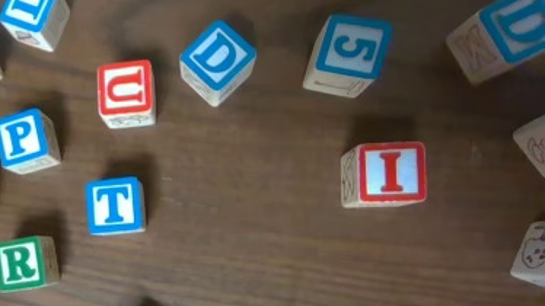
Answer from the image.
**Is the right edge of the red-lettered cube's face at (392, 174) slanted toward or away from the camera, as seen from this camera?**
Away from the camera

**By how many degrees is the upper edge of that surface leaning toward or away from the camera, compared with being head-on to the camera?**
Away from the camera by 8 degrees

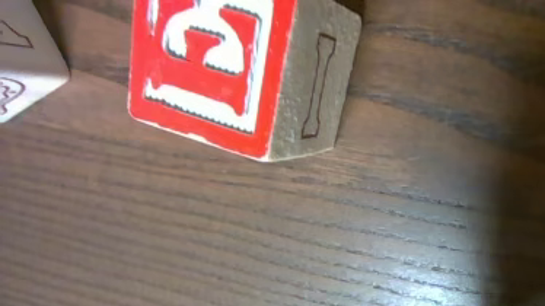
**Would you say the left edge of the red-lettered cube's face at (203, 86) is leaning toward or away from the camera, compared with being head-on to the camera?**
Away from the camera

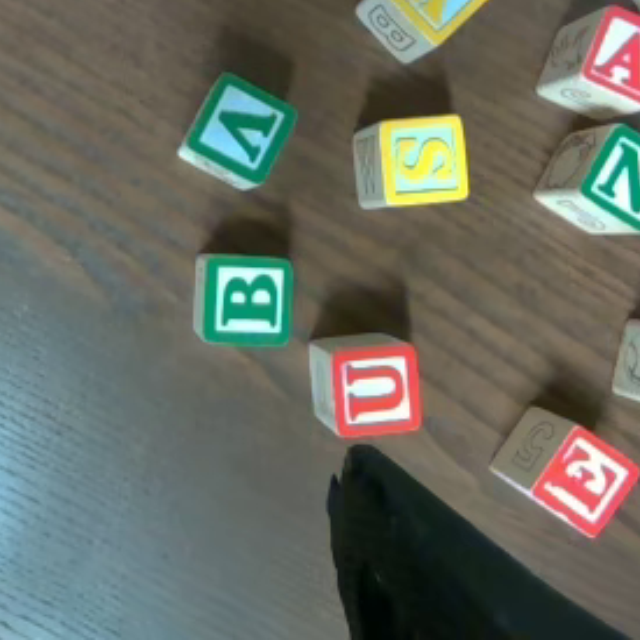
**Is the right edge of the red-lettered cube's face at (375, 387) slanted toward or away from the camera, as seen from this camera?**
Away from the camera

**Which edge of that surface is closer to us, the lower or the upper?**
The upper edge

